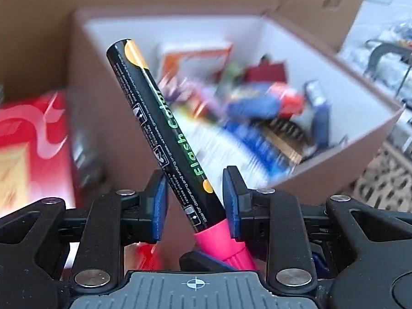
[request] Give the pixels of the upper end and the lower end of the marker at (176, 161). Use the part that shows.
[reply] (118, 41) and (238, 277)
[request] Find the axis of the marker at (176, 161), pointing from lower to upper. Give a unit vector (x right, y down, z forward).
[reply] (-0.46, -0.89, 0.00)
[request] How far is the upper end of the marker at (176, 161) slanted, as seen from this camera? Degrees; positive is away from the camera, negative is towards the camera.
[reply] 2
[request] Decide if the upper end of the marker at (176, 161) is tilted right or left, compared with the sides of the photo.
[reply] left
